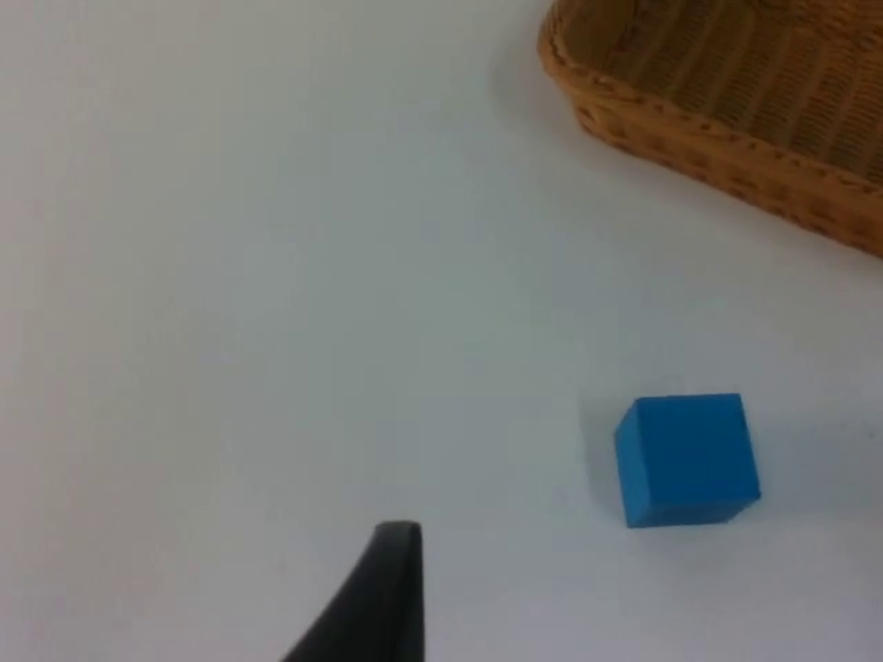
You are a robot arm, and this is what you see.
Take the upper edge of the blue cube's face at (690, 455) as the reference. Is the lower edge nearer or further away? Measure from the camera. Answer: nearer
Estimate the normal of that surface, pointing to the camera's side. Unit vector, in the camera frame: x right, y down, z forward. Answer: x=0.01, y=-0.45, z=-0.89
